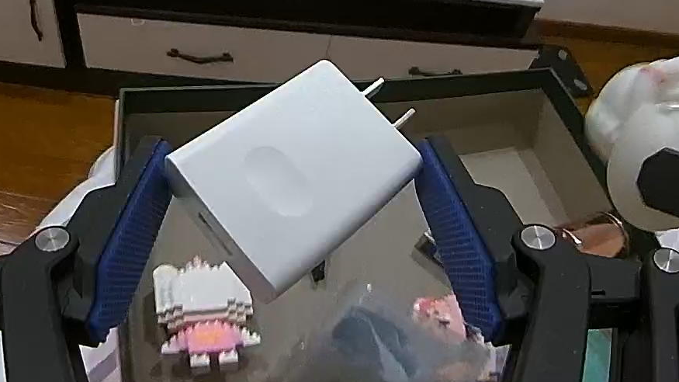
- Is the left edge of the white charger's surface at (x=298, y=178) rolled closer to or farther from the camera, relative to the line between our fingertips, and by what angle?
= Closer to the camera by 9 degrees.
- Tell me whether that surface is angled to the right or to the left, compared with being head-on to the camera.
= To the right.
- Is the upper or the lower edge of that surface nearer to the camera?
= The lower edge.
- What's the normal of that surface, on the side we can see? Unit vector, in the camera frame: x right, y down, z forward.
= [0.26, -0.36, -0.90]
